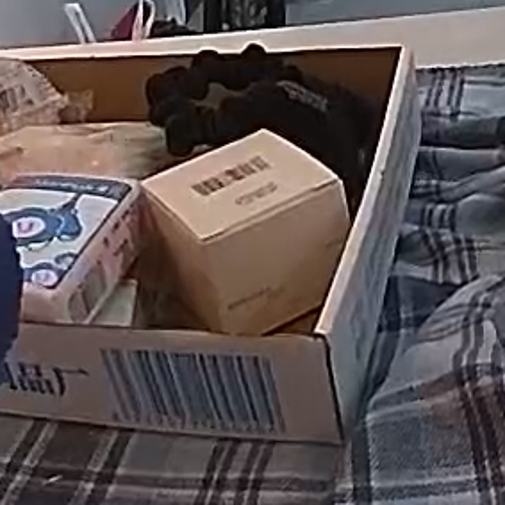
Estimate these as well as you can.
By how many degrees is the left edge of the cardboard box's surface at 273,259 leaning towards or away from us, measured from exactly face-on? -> 30 deg towards.
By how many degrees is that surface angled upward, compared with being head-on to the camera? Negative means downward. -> -26
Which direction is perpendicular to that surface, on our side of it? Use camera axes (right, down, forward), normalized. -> [0.44, 0.39, -0.81]
